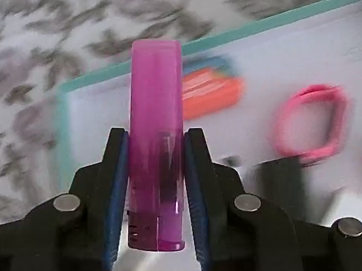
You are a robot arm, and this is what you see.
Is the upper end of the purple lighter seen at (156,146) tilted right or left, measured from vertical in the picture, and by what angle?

left by 1 deg

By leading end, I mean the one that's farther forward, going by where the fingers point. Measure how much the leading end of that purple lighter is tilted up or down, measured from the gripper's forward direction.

up by 57 deg

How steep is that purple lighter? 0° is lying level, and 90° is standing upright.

12 deg

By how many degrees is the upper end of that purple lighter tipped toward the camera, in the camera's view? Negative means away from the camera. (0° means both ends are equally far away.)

-2

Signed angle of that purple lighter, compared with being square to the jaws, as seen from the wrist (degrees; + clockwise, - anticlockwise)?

-1

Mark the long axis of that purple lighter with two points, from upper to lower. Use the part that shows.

(154,40) and (158,251)

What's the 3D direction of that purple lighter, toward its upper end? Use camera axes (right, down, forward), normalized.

(-0.03, -1.00, 0.07)

